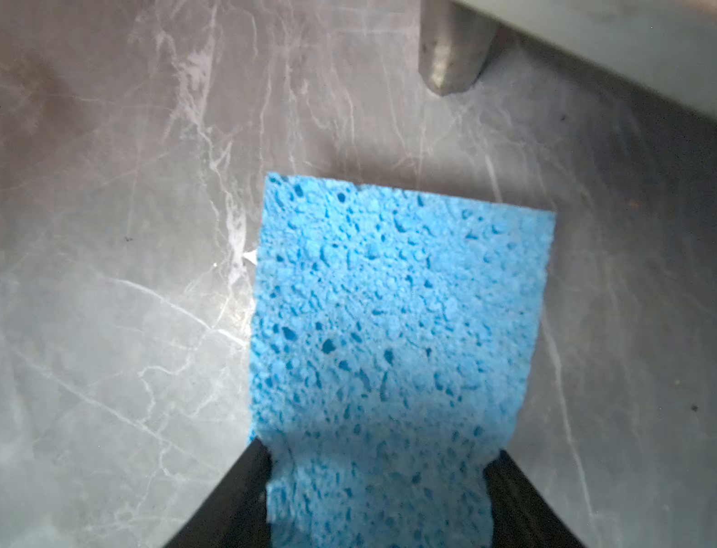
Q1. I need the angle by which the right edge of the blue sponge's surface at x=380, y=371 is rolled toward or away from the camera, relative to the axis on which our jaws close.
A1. 7° toward

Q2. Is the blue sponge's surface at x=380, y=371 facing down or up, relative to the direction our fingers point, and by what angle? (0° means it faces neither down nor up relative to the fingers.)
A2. 27° up

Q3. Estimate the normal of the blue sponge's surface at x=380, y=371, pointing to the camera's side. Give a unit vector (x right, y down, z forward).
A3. (-0.18, 0.02, -0.98)

